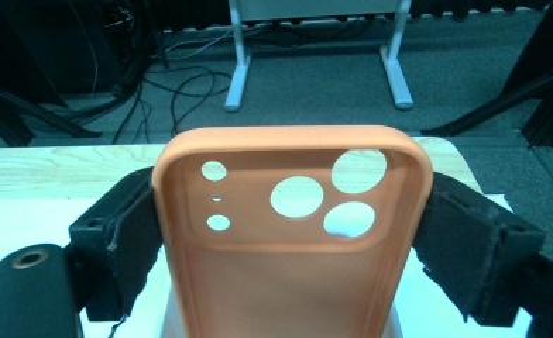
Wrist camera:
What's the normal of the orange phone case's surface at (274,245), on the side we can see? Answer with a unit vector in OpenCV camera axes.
(0.03, 0.41, -0.91)
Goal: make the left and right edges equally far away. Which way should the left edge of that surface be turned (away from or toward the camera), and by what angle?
Turn it 1 degree away from the camera.
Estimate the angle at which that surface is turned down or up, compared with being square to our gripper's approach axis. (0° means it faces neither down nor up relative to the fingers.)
6 degrees down.
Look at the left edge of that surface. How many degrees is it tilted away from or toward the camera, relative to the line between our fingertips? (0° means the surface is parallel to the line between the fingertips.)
3 degrees away.
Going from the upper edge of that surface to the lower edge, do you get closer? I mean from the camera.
No.
